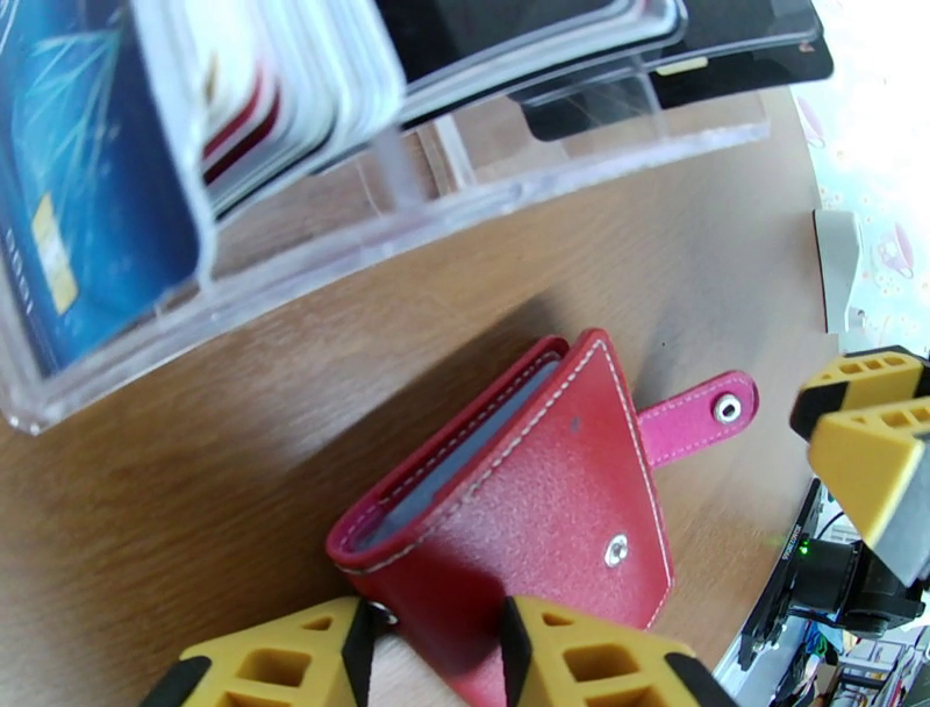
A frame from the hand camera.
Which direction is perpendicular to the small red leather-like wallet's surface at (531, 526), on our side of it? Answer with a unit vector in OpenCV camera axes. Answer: x=0.61, y=0.02, z=-0.79
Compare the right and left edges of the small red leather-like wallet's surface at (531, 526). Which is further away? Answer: right
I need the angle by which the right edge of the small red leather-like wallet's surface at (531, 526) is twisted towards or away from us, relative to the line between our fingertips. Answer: away by 35°
